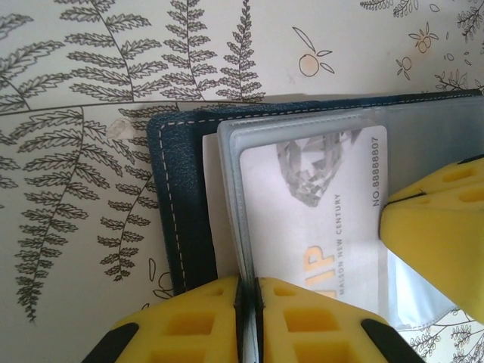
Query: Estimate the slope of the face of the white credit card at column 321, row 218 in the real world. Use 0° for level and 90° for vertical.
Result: 2°
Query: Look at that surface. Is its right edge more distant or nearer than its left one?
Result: more distant
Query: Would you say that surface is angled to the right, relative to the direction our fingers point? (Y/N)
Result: Y
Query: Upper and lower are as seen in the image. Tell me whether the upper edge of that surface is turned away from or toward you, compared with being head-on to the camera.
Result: toward me
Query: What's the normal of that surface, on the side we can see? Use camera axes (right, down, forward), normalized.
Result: [0.39, 0.12, -0.91]
